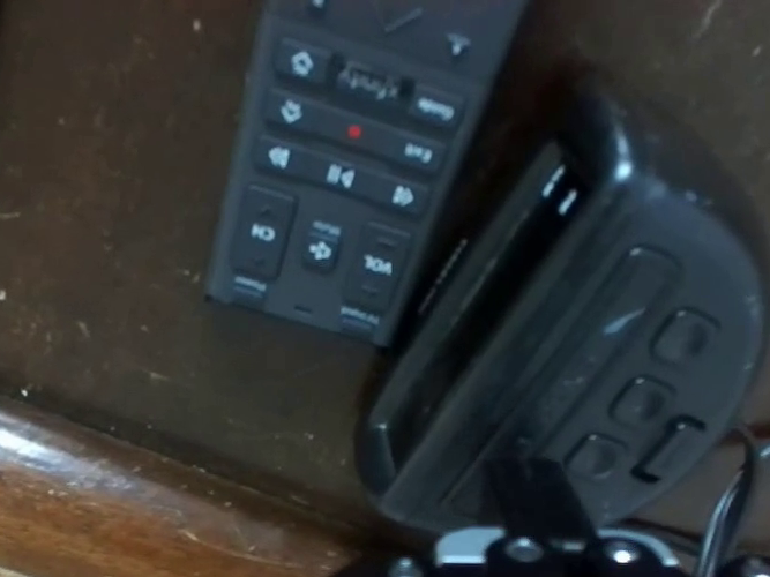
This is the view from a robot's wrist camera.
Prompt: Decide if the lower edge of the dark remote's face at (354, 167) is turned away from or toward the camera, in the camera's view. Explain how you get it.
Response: Normal (right, down, forward): x=-0.05, y=0.48, z=-0.87
Result: Away.

